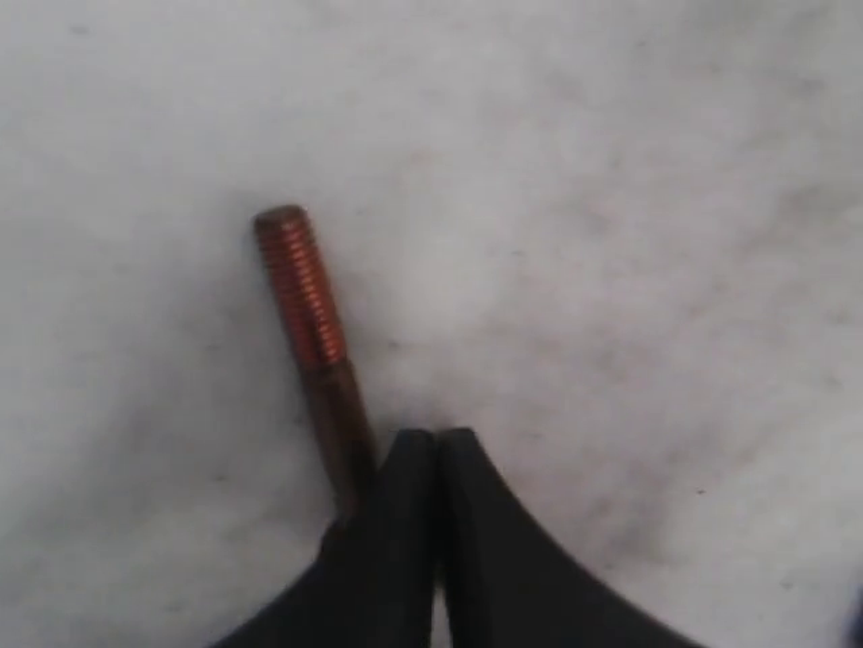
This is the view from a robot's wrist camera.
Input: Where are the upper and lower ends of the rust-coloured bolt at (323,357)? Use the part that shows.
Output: (278,207) and (367,511)
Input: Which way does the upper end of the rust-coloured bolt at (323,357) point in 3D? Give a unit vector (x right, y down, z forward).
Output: [-0.20, -0.89, -0.41]
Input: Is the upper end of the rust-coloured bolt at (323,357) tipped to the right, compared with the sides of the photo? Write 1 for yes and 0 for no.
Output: 0
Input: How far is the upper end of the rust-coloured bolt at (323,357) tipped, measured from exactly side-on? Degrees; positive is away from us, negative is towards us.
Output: -26
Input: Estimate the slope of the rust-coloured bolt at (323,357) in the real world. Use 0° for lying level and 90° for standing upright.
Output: 2 degrees.
